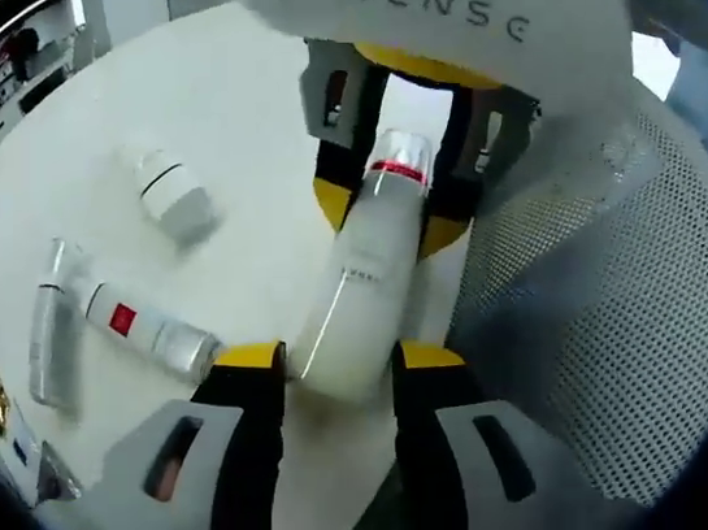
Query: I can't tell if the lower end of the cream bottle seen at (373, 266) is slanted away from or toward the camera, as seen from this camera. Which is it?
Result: Toward
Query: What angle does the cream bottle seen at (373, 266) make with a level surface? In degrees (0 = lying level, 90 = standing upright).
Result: 4°
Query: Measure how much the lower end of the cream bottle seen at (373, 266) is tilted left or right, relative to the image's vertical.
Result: 16° left
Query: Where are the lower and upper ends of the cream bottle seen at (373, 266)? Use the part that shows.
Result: (332, 398) and (406, 131)
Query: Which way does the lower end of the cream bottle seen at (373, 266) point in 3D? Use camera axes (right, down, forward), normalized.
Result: [-0.27, 0.87, -0.42]
